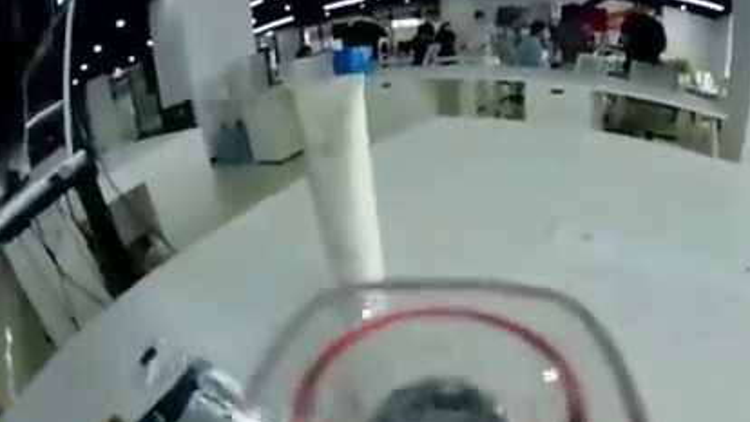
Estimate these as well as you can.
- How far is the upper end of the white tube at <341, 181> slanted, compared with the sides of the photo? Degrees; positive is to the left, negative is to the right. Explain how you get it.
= Ends: upper <327, 78>; lower <359, 284>
Result: 9
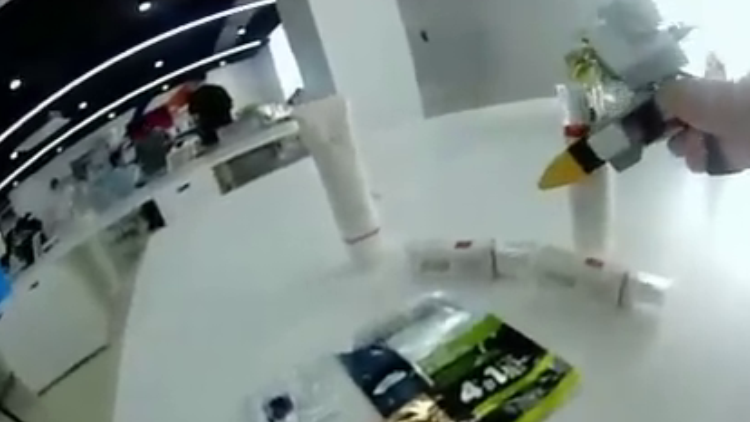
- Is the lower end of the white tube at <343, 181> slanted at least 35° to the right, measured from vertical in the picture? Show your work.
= Ends: lower <371, 263>; upper <316, 101>
Result: No
